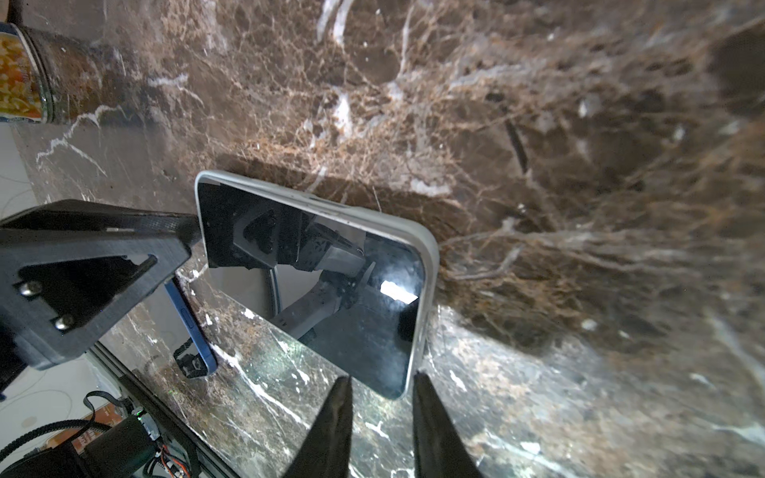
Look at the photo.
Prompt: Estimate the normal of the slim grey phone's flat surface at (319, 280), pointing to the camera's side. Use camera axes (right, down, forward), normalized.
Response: x=-0.49, y=0.29, z=-0.82

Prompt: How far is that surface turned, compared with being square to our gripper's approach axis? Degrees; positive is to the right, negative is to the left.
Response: -30

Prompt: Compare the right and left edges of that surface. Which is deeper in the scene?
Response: Left.

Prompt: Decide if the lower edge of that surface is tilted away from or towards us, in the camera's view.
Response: Away.

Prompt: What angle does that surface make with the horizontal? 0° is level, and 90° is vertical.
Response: 1 degree.

